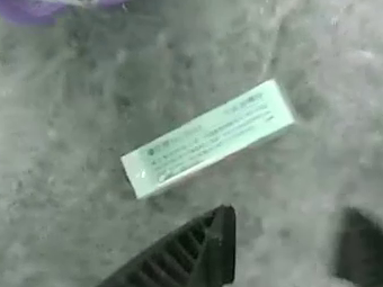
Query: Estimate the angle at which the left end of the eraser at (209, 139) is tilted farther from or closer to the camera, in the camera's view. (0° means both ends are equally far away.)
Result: Farther by 25°.
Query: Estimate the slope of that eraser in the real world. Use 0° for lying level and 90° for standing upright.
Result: 8°.
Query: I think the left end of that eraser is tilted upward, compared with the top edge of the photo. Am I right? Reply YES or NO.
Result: NO
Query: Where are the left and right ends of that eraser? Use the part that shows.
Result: (128, 181) and (286, 98)
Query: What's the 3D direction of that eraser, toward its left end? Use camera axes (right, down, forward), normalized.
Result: [-0.79, 0.42, 0.45]
